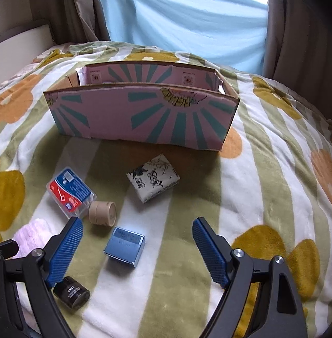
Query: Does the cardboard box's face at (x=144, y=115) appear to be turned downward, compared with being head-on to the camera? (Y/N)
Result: Y
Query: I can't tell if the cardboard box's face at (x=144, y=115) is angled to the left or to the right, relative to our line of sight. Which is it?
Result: left
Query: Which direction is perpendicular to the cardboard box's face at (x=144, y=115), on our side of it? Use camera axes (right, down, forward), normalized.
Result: [-0.11, 0.74, -0.66]
